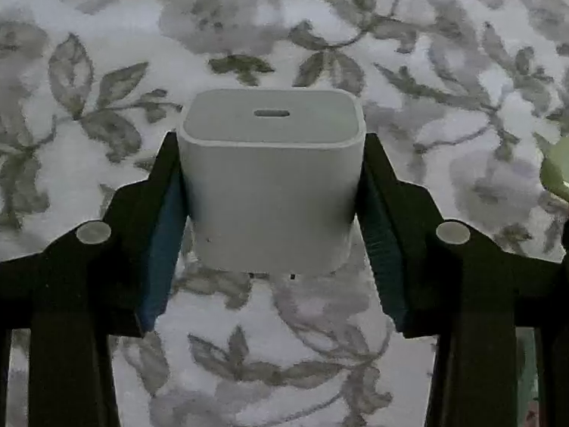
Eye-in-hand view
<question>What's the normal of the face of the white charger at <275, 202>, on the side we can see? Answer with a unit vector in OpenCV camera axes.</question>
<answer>x=-0.02, y=0.77, z=-0.64</answer>
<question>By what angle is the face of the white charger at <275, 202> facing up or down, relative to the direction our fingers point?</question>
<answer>down by 12 degrees</answer>
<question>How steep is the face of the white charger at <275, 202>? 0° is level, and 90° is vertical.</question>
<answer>59 degrees</answer>
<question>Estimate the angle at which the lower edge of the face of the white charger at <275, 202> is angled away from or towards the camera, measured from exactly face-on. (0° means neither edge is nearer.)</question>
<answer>away from the camera by 49 degrees</answer>
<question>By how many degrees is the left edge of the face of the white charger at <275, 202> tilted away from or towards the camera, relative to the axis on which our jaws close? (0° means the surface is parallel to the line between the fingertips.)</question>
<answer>away from the camera by 3 degrees</answer>
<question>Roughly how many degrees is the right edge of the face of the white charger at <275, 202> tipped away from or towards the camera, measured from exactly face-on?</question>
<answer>towards the camera by 3 degrees</answer>
